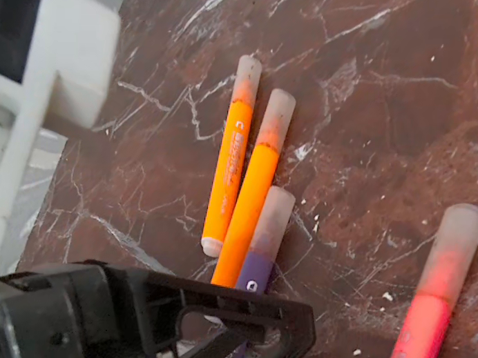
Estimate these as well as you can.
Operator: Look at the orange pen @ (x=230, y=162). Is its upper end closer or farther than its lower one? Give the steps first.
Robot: Ends: upper (x=252, y=55); lower (x=211, y=256)
Axis, lower to upper (right, down, forward): [0.18, -0.79, 0.58]
Result: Farther
